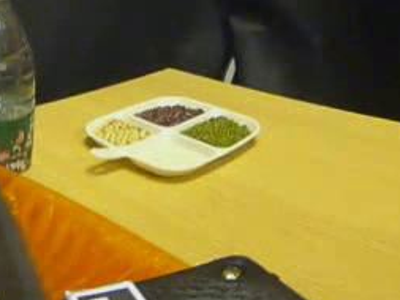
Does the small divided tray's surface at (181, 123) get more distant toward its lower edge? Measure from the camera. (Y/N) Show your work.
Normal (right, down, forward): (0.09, -0.87, -0.48)
Result: N
